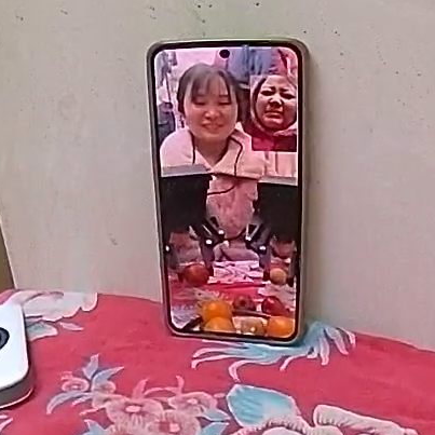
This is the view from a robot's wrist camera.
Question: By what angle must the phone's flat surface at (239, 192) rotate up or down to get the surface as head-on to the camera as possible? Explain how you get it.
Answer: Normal (right, down, forward): x=-0.24, y=0.24, z=-0.94
Result: turn it 12° up

